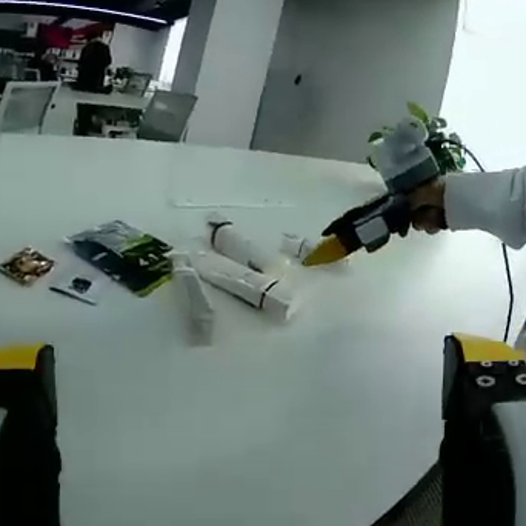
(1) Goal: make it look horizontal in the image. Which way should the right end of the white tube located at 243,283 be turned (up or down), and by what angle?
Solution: turn it 26 deg up
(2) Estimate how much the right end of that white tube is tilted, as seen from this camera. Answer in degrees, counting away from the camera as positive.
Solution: -30
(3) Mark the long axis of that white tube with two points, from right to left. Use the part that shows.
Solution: 294,306 and 194,258
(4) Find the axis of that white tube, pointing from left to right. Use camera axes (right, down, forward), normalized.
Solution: (0.82, 0.35, -0.46)
